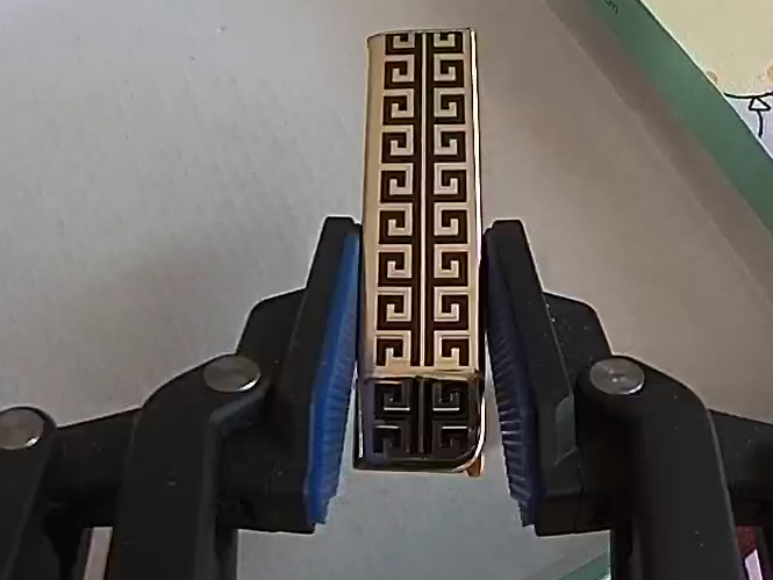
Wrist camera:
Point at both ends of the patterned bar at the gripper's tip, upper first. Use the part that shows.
(425, 29) and (422, 474)
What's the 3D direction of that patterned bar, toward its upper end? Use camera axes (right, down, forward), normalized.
x=0.03, y=-0.98, z=0.20
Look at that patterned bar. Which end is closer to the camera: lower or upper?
Lower
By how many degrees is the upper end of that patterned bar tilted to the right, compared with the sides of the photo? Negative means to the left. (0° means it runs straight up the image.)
0
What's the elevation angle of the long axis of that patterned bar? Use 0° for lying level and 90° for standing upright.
6°
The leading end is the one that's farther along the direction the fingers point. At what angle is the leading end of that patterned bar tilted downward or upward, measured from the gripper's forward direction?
45° up
